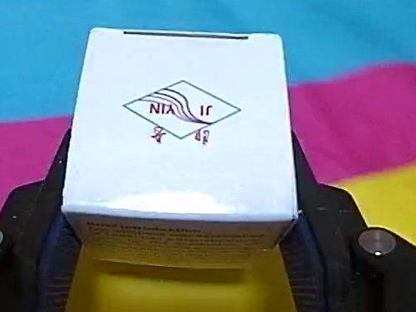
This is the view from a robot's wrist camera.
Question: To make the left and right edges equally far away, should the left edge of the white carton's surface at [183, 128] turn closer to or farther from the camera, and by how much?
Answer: Turn it farther from the camera by 1°.

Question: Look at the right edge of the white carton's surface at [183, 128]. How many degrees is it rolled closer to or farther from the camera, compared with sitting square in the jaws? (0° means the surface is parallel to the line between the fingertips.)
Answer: Closer to the camera by 1°.

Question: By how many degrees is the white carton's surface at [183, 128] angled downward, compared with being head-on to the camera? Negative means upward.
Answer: -22

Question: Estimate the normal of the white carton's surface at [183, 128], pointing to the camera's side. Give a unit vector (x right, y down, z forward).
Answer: x=0.05, y=-0.32, z=-0.95

